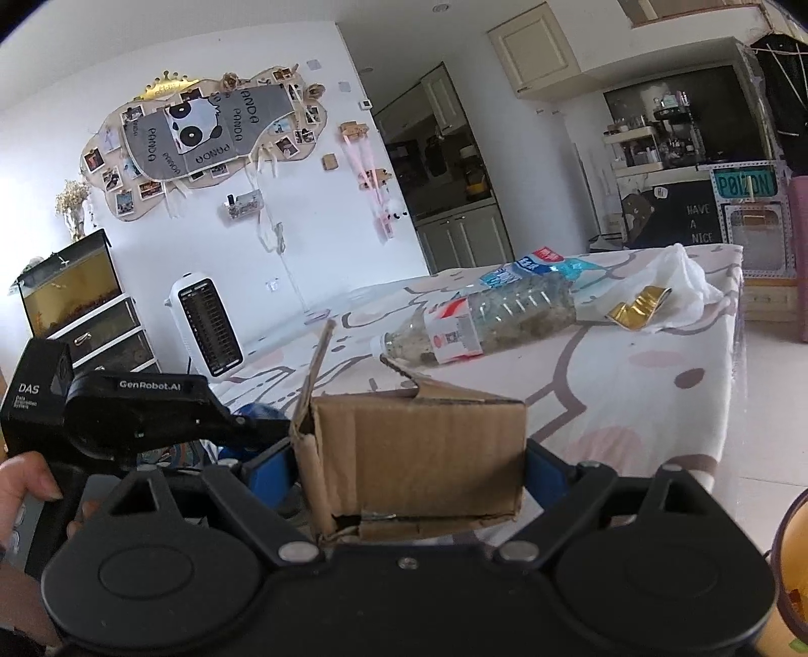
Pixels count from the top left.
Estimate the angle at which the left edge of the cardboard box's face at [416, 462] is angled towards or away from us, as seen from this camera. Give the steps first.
Normal (right, down, forward): (0.04, -0.02, -1.00)
Result: 5° towards us

